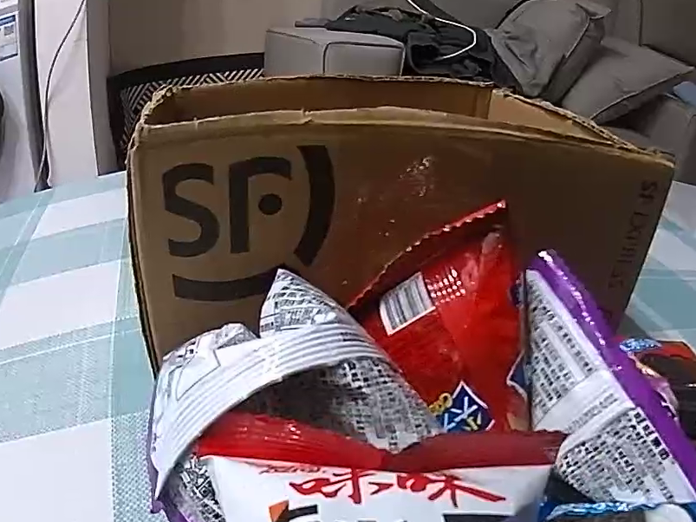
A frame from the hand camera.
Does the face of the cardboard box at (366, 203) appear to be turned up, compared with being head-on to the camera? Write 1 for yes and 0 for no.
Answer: 0
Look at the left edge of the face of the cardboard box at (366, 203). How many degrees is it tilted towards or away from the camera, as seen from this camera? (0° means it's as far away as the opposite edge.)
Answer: 15 degrees towards the camera.
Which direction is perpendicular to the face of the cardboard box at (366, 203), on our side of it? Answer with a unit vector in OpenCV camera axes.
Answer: [0.21, 0.46, -0.86]
